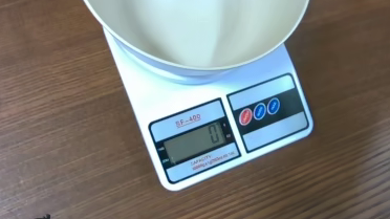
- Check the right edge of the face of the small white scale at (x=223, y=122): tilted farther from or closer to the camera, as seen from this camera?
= Farther from the camera.
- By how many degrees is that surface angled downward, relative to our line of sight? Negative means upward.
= -3
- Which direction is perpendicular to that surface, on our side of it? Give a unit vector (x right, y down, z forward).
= [0.18, -0.08, -0.98]
